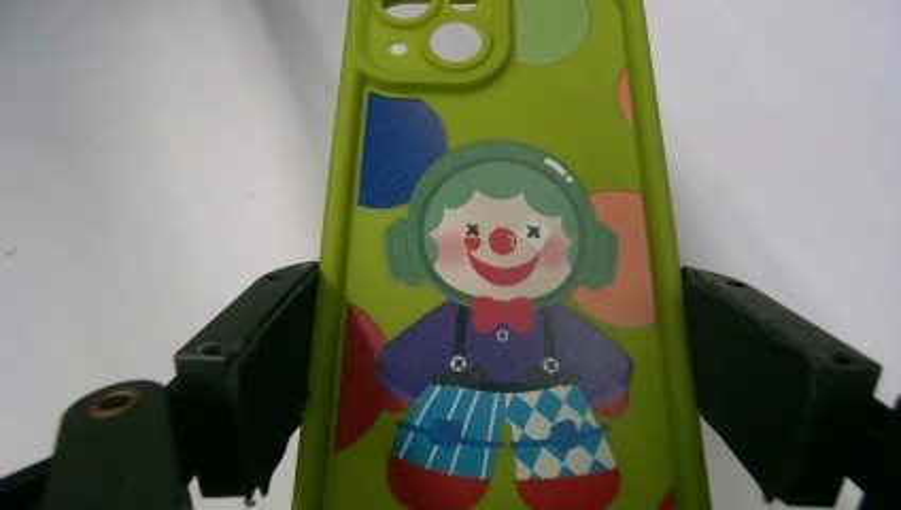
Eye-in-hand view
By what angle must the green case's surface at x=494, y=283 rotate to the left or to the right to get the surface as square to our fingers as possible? Turn it 2° right.
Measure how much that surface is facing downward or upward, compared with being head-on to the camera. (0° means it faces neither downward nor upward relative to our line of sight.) 13° up.
